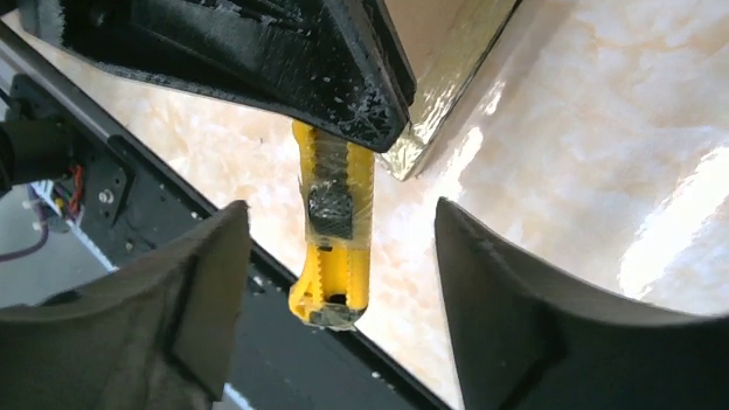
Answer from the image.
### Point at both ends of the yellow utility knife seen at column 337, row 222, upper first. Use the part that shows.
column 341, row 123 and column 332, row 328

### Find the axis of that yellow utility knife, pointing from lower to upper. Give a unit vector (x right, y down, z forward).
[0.07, -0.67, -0.74]

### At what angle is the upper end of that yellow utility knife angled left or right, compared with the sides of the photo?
3° right.

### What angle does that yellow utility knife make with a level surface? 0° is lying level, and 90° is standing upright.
27°.

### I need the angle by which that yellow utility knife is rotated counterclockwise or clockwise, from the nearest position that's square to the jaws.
2° clockwise.

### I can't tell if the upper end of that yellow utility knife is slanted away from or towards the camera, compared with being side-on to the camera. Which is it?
Towards the camera.

